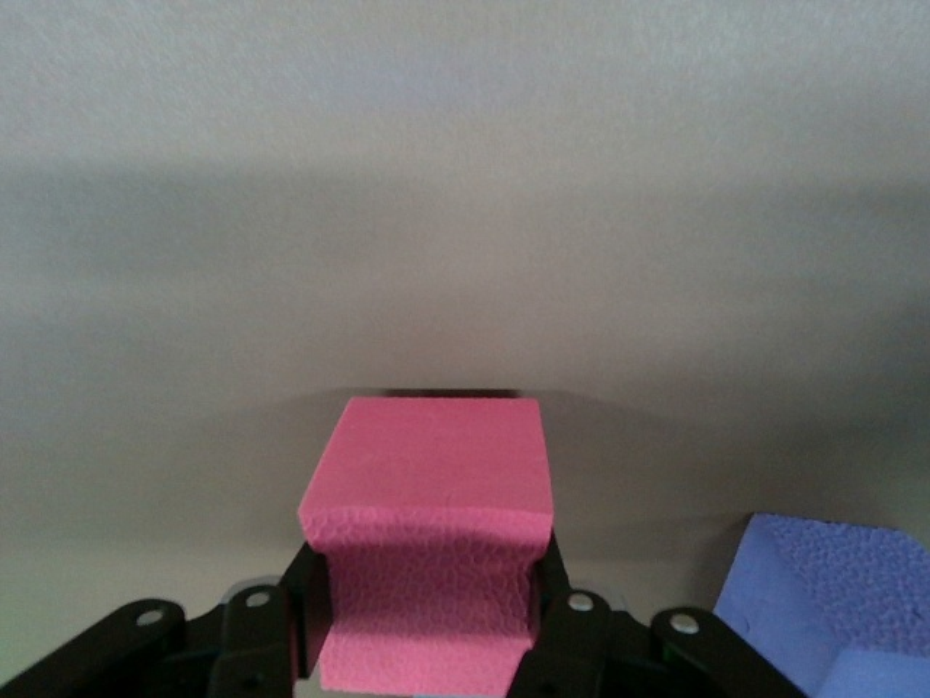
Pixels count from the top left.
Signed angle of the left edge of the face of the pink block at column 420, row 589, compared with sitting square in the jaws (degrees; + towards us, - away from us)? -3
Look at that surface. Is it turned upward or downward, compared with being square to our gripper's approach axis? downward
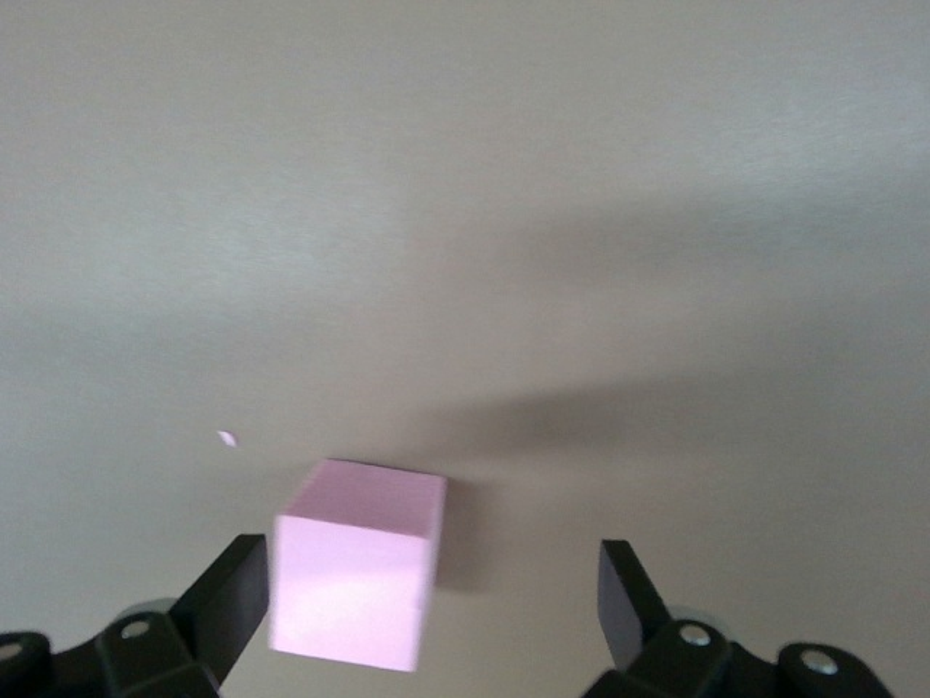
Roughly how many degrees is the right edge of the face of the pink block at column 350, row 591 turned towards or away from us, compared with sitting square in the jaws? 3° towards us
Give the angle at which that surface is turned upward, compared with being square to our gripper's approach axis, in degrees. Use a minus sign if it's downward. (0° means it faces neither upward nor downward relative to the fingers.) -5
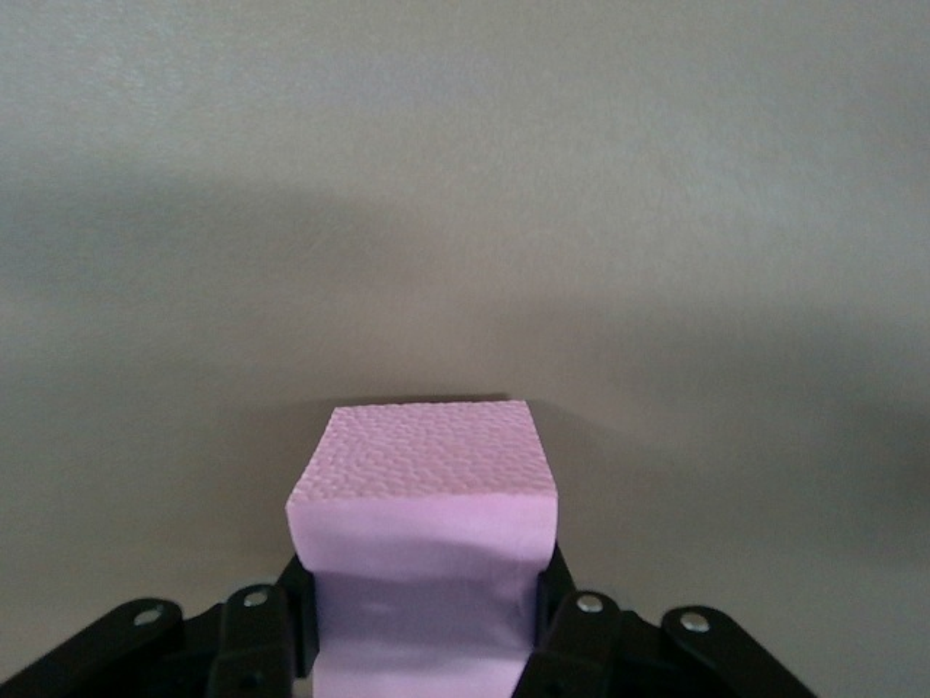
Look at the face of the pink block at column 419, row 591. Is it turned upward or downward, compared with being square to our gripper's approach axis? downward
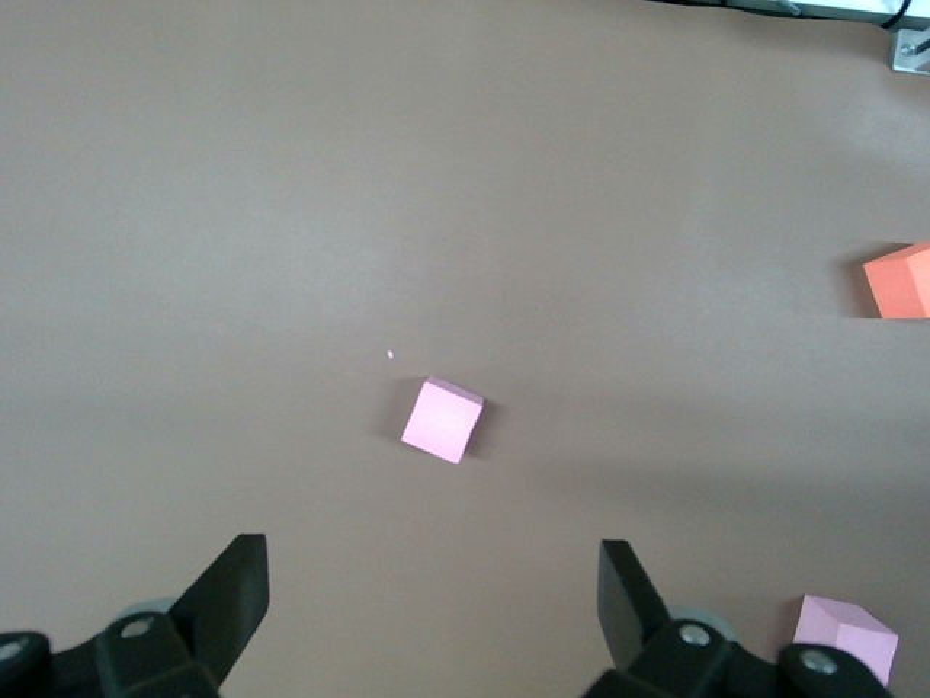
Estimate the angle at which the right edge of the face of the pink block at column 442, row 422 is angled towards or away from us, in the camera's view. 4° towards us
